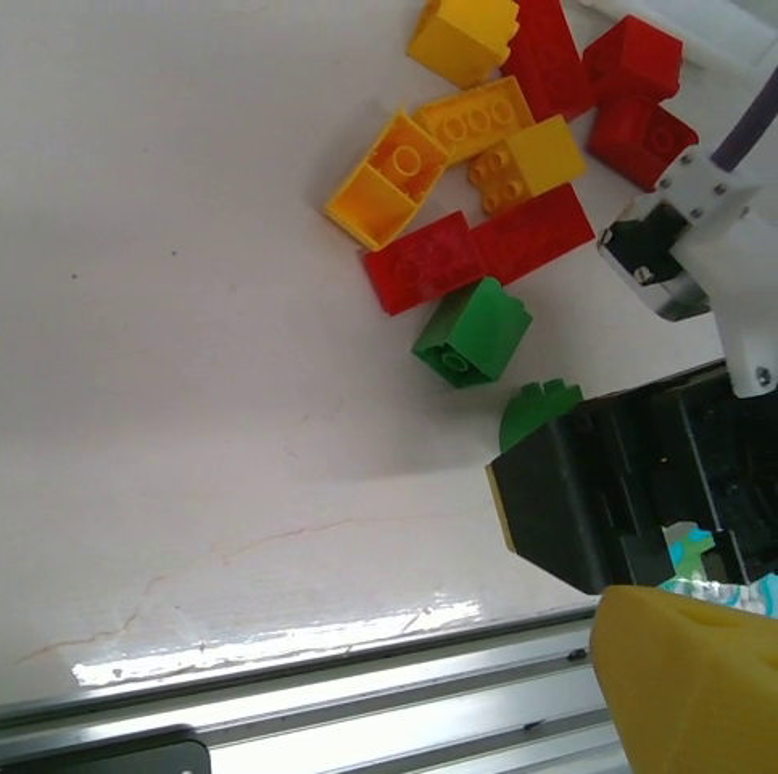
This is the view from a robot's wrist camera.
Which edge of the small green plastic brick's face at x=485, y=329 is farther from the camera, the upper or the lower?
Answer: upper
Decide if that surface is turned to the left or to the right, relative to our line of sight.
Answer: right
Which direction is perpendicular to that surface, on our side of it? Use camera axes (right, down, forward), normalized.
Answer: [0.48, -0.09, -0.87]
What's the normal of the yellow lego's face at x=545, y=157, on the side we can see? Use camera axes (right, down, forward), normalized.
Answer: [0.45, -0.09, -0.89]
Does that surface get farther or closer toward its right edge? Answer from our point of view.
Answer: farther
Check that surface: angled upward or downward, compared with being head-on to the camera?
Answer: up
